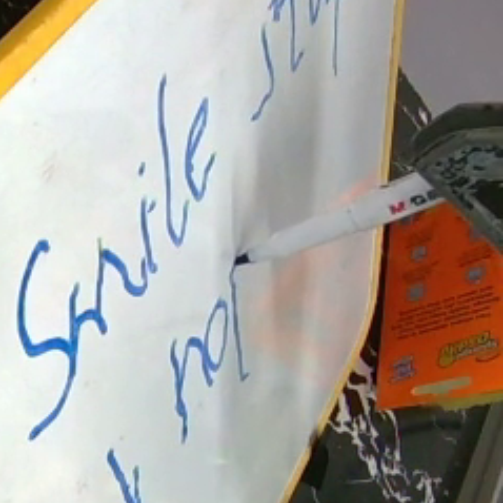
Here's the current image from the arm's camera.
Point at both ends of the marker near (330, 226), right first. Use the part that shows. (438, 186) and (236, 262)
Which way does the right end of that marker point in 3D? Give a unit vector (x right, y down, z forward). (0.80, -0.31, -0.51)
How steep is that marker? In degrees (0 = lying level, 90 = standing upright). 88 degrees
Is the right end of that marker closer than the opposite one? Yes
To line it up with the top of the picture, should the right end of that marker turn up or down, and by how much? Turn it down by 21 degrees
